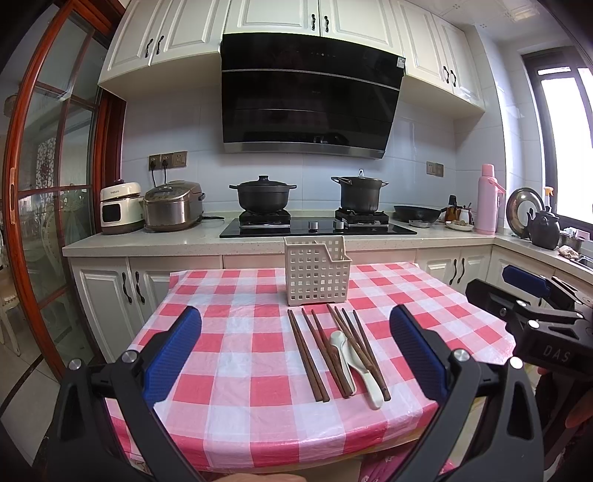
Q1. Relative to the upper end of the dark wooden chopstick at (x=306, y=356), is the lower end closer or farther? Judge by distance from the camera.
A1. Closer

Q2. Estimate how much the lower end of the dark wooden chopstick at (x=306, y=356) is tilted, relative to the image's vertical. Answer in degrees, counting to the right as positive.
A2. 20

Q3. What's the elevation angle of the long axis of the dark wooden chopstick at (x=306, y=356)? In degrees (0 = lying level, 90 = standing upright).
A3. 1°

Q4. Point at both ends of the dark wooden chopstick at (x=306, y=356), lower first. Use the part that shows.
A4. (x=323, y=403) and (x=289, y=309)

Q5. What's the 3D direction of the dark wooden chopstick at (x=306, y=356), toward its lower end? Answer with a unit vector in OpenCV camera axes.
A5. [0.20, 0.22, -0.96]

